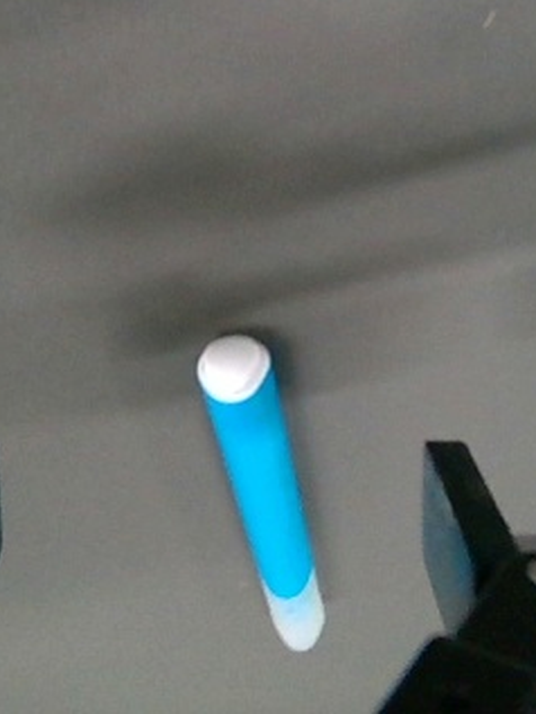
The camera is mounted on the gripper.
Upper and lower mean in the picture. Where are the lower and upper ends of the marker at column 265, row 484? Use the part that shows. column 307, row 649 and column 227, row 335
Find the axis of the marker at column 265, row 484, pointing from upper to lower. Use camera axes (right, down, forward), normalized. x=0.13, y=0.61, z=0.78
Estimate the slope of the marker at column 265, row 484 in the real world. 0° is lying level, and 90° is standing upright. 1 degree
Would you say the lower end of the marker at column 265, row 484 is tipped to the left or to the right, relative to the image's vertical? to the right
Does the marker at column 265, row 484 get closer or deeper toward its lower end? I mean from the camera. deeper
